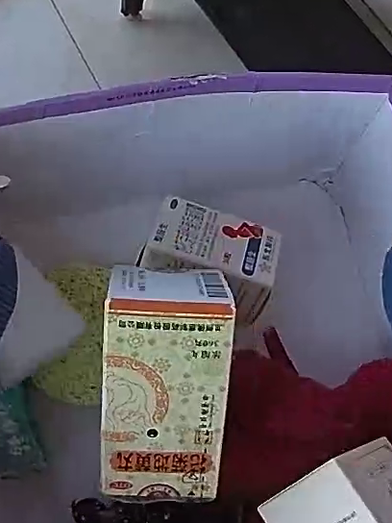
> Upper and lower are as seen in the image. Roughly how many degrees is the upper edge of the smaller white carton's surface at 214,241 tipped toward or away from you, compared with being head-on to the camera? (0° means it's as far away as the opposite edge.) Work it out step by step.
Normal (right, down, forward): [0.22, -0.47, -0.85]
Result: Away from me by 31°
